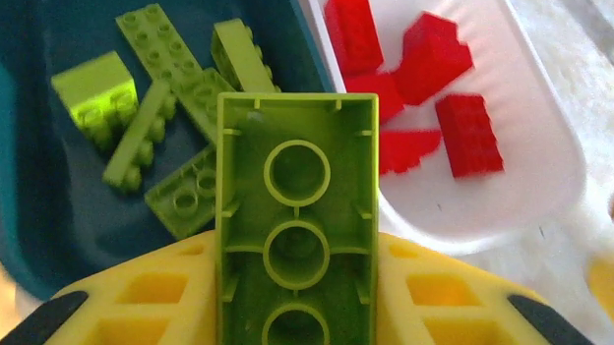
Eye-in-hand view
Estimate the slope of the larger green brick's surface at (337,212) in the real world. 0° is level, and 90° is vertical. 25°
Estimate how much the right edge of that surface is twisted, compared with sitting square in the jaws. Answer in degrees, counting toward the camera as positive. 3
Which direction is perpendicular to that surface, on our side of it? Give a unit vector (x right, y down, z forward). [-0.01, 0.02, -1.00]
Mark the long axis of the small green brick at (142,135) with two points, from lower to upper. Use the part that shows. (114,189) and (169,84)
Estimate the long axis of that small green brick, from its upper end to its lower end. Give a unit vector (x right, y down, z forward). [-0.26, 0.90, -0.34]
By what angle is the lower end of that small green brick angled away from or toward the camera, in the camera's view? Toward by 17°
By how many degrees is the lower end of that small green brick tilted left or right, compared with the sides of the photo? Left by 27°
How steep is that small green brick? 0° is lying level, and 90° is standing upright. 0°
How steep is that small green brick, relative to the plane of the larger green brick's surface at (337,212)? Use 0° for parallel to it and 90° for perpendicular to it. 21°
